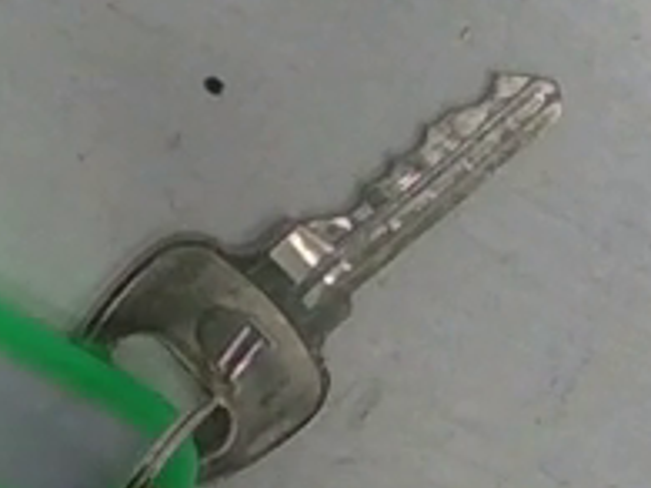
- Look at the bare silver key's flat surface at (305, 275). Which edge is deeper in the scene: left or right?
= right
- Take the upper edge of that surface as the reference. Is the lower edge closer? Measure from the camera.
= no
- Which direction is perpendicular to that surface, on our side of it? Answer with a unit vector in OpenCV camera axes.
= [0.27, 0.32, -0.91]
